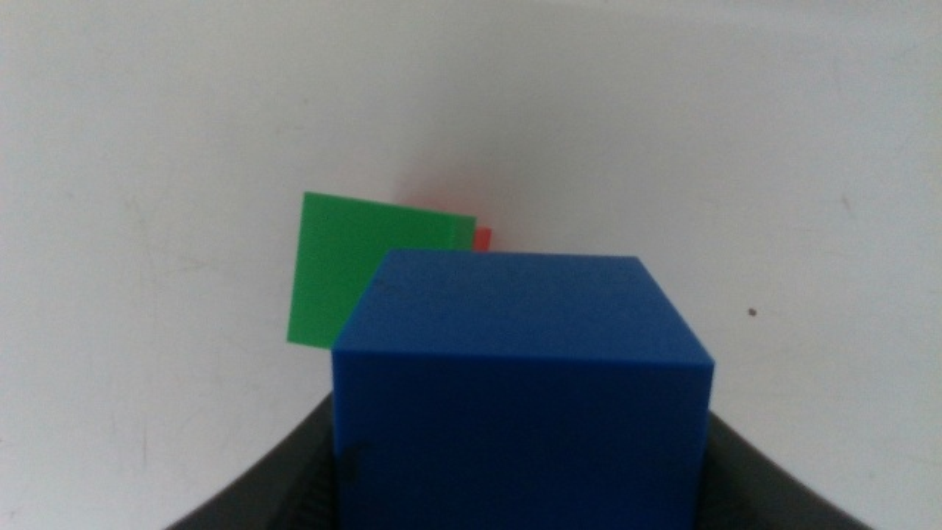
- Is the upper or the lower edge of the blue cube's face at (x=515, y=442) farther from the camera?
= the lower edge
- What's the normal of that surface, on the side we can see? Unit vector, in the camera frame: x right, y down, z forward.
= [0.00, 0.21, -0.98]
